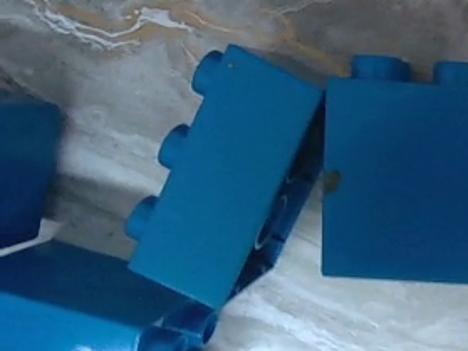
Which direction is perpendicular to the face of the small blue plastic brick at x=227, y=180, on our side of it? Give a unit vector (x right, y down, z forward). [-0.36, 0.11, -0.93]
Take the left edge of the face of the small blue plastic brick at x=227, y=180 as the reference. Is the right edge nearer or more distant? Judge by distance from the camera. nearer
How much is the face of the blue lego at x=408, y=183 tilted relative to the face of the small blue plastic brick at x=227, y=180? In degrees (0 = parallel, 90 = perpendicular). 1°
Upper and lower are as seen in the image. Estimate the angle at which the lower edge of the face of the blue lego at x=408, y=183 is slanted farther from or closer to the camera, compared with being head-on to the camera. farther by 7°
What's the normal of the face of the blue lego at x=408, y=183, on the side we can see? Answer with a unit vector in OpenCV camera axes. [-0.34, 0.11, -0.94]
